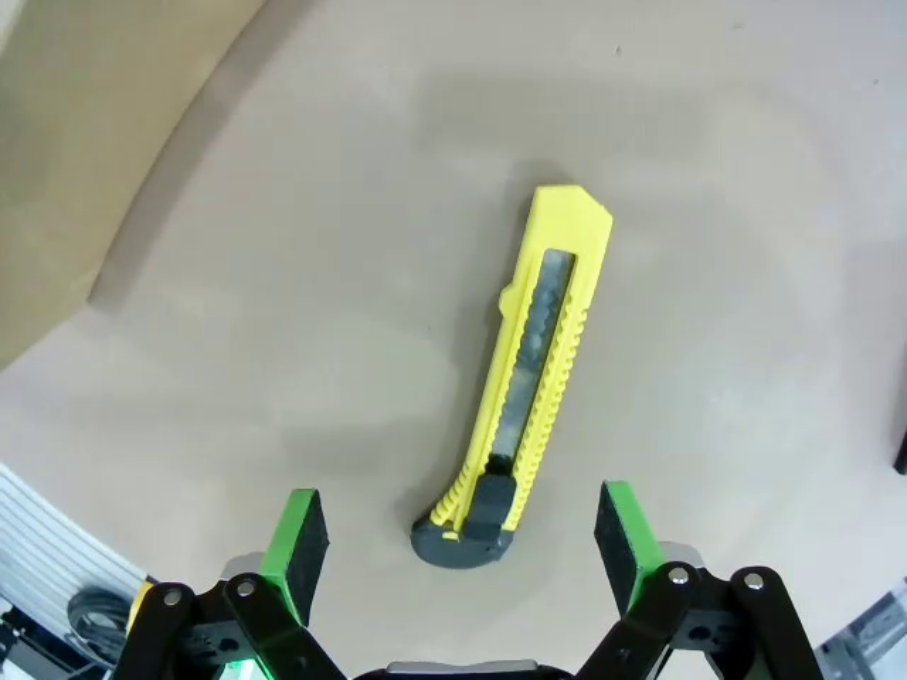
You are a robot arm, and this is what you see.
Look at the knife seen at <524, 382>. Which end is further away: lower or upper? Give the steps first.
Ends: lower <462, 575>; upper <579, 186>
Axis, upper to lower (right, down, forward): [-0.20, 0.89, 0.41]
Result: the lower end
